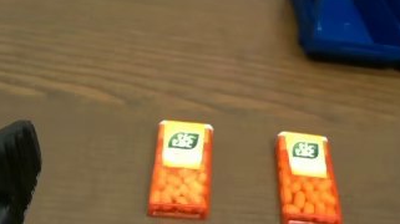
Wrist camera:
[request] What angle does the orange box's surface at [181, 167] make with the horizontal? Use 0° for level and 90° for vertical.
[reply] 5 degrees
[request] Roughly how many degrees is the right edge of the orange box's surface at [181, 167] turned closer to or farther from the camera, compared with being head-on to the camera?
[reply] farther by 2 degrees
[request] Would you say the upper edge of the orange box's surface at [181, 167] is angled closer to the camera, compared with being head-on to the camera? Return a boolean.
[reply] false
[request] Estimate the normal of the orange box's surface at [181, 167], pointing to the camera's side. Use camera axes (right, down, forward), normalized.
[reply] x=0.07, y=-0.61, z=-0.79
